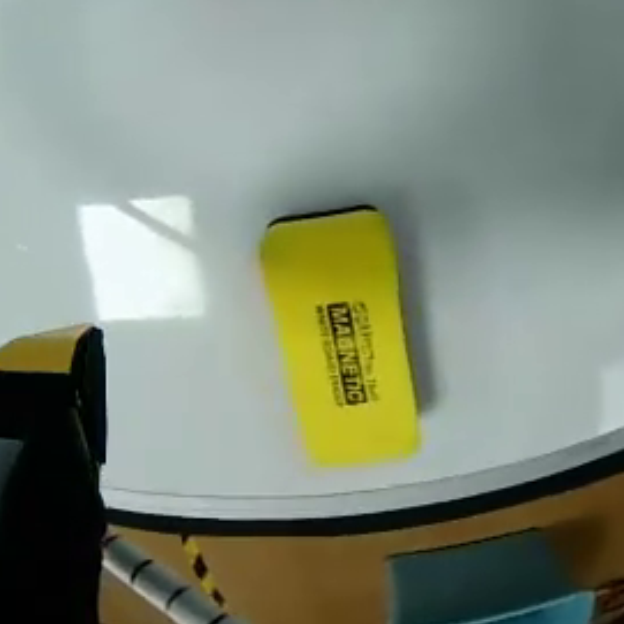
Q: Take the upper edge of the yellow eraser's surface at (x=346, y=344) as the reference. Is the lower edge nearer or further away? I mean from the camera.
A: Further away.
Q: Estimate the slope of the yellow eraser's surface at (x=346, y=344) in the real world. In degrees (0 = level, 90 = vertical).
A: 1°.
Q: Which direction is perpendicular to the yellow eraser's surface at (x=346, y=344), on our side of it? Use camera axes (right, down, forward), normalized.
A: (-0.05, 0.33, -0.94)
